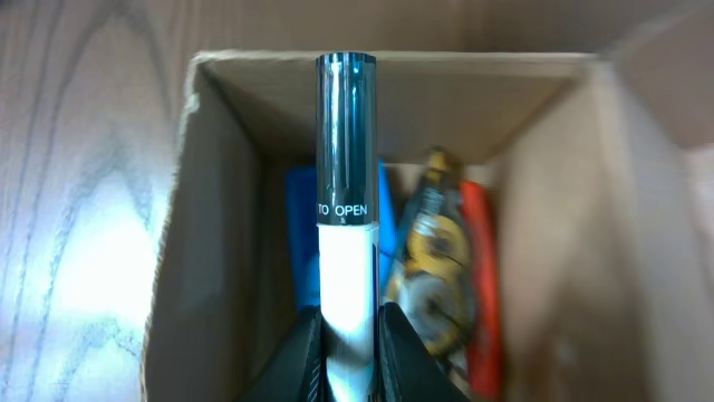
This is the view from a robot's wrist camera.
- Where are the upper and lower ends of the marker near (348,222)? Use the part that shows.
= (350,53) and (347,401)
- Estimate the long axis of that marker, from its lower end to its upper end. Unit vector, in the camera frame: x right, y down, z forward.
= [0.01, -1.00, -0.05]
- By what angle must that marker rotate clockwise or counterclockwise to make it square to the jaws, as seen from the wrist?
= 0°.
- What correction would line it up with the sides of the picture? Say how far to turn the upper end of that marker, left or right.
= 0°.
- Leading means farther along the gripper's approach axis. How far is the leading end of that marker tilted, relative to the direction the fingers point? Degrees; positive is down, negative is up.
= -68
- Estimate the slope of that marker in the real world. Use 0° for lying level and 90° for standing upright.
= 16°.
